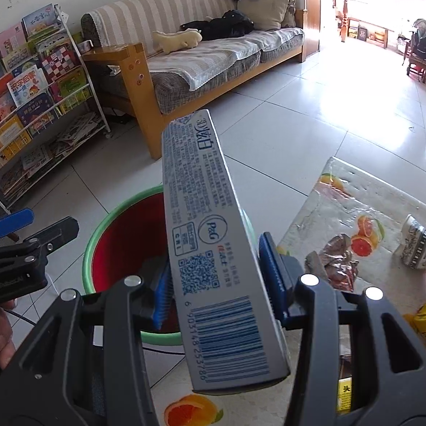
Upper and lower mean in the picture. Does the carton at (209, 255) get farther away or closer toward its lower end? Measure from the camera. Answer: Closer.
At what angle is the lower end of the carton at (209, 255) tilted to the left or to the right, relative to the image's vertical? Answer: Right by 12 deg.
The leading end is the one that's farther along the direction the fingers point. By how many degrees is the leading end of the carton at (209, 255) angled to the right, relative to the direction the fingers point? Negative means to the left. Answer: -15
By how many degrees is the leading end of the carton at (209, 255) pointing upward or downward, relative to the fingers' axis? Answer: Up by 36 deg.
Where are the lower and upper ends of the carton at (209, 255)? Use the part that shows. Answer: (243, 392) and (183, 113)
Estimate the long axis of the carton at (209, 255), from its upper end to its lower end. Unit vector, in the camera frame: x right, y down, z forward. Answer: [0.19, 0.84, -0.51]
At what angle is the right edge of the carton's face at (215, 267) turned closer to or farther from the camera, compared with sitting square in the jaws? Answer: Closer by 20 deg.
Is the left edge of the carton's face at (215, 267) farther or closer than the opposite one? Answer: Farther.
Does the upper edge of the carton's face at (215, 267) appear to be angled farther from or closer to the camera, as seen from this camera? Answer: Farther.
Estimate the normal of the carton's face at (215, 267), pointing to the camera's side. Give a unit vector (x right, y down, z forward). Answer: [-0.37, -0.42, -0.83]
